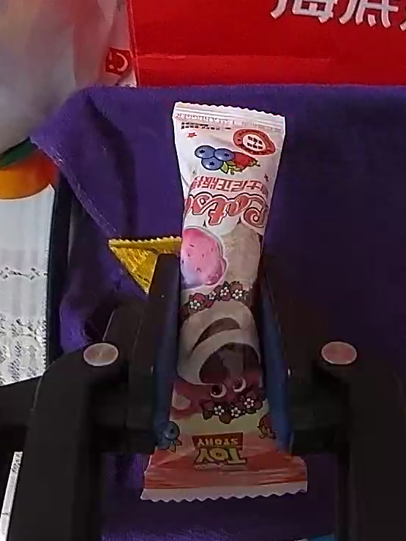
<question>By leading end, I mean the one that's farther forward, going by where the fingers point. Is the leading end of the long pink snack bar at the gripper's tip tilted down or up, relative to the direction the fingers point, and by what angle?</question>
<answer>37° up</answer>
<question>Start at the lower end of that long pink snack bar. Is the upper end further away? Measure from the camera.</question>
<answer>Yes</answer>
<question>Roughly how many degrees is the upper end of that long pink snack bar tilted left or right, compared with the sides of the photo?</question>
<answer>3° right</answer>
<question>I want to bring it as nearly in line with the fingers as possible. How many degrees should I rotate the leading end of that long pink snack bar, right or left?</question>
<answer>Turn it 4° left</answer>
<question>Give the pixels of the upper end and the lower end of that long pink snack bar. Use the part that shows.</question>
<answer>(229, 103) and (211, 504)</answer>
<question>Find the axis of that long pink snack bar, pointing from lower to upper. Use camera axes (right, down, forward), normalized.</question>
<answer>[0.06, -0.92, 0.39]</answer>
